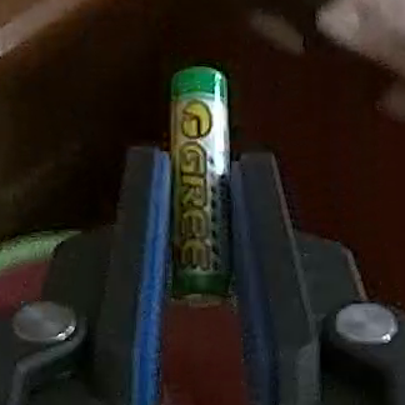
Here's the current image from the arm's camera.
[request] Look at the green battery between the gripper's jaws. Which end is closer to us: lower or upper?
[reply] the lower end
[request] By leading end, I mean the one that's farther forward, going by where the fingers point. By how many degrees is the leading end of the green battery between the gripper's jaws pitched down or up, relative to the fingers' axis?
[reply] 28 deg up
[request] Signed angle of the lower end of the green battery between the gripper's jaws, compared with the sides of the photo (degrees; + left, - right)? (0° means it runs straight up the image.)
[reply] 0
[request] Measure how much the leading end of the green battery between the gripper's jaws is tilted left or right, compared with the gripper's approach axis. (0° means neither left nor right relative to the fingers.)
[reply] 1 deg right
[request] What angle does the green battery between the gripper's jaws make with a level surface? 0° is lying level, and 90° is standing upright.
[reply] 3 deg
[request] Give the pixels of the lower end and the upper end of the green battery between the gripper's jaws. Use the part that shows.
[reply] (199, 299) and (199, 66)
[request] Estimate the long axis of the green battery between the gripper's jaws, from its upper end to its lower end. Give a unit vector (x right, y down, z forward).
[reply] x=0.00, y=0.87, z=-0.50
